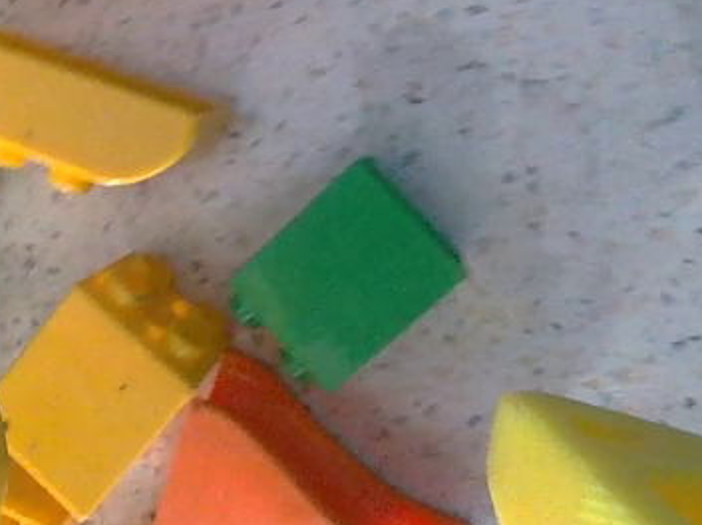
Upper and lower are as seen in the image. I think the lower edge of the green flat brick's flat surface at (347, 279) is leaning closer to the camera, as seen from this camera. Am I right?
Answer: nope
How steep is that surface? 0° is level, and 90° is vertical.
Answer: 0°
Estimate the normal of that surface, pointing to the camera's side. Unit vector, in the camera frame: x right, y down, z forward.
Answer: [-0.08, 0.21, -0.98]
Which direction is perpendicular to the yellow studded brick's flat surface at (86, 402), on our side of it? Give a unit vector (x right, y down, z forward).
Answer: [-0.07, 0.21, -0.98]
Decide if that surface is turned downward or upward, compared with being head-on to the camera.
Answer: downward
